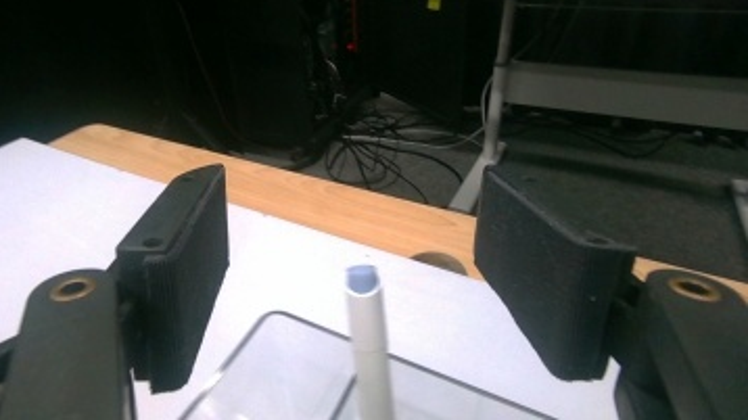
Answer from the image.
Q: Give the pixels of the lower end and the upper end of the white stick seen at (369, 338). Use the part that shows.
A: (379, 419) and (361, 264)
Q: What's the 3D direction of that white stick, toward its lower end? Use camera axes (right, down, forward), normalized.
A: (0.11, 0.97, 0.20)
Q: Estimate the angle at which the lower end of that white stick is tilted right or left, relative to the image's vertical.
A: right by 7°
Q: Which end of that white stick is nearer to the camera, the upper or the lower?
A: upper
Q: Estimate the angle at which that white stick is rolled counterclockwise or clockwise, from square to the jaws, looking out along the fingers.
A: counterclockwise by 8°
